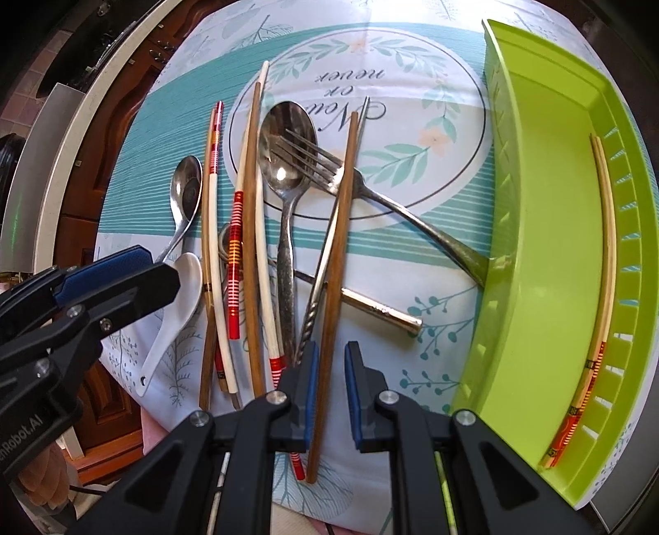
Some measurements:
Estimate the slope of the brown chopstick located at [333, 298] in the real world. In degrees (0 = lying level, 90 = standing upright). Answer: 2°
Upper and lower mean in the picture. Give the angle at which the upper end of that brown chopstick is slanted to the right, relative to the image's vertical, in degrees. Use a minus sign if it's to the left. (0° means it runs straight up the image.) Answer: 7
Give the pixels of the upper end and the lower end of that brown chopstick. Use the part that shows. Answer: [354, 111] and [311, 483]
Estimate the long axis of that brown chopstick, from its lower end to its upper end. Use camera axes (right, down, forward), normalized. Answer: [0.11, -0.99, 0.03]
